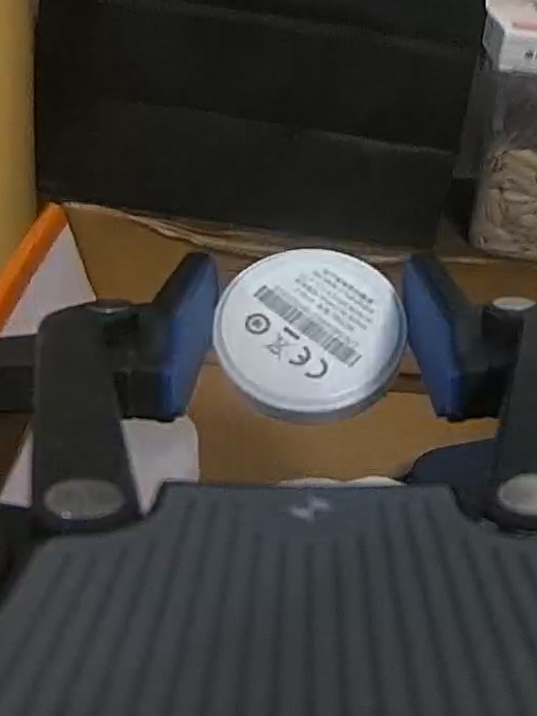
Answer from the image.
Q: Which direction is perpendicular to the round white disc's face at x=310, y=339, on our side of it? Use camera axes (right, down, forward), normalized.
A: (-0.05, -0.35, -0.93)
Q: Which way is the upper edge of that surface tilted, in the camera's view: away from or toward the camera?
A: Away
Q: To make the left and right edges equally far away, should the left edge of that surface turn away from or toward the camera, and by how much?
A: 0°
